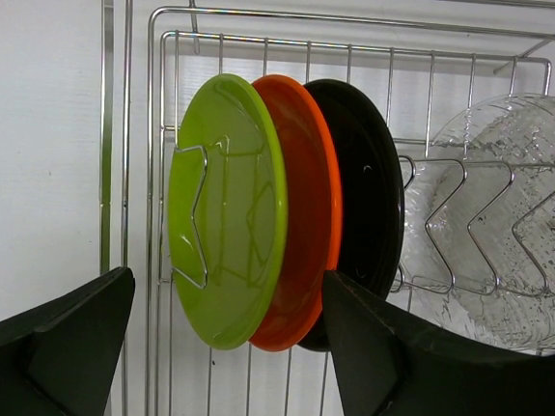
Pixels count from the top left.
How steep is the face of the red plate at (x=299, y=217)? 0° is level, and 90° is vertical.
64°
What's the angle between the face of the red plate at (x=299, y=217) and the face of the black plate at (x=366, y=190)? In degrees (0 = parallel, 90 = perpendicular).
8°
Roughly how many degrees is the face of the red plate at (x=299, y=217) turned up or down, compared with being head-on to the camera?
up by 1°
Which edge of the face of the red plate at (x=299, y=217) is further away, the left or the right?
left
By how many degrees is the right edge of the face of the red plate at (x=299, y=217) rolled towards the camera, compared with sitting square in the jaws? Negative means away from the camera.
60
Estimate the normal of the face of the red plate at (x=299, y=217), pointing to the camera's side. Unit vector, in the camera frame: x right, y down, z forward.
[-0.82, -0.02, -0.57]
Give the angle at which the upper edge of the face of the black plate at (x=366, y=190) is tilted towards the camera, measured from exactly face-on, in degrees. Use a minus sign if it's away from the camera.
-5
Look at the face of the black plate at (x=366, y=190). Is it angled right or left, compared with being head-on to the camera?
left
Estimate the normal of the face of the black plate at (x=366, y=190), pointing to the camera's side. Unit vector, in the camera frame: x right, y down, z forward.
[-0.73, -0.04, -0.68]
